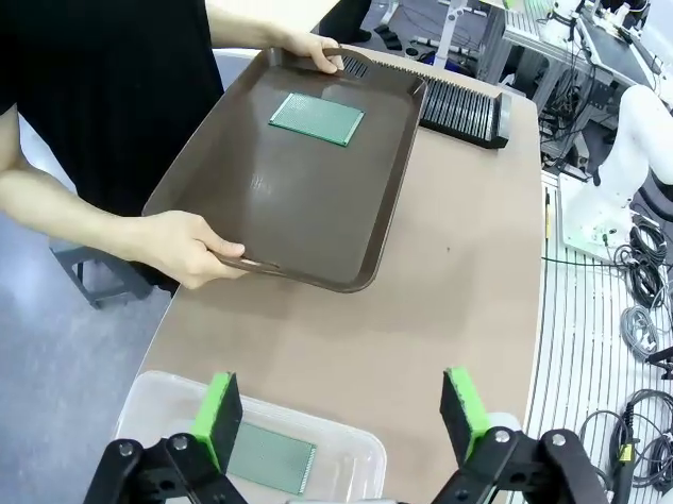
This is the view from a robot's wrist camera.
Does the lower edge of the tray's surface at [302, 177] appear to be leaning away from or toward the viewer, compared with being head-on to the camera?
Toward
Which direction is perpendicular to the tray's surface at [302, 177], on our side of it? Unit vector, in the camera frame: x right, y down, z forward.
[0.04, -0.47, -0.88]
